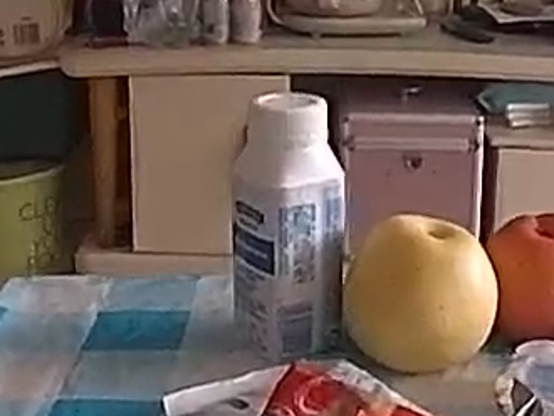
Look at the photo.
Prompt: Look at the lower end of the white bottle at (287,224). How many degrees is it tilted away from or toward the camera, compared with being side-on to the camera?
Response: away by 15°

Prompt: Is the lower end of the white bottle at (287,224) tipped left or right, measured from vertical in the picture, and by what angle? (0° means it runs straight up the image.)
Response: 0°

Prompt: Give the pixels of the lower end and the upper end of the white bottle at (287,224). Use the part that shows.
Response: (287,361) and (286,88)

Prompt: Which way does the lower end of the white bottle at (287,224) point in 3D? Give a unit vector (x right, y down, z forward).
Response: [0.00, 0.97, 0.23]

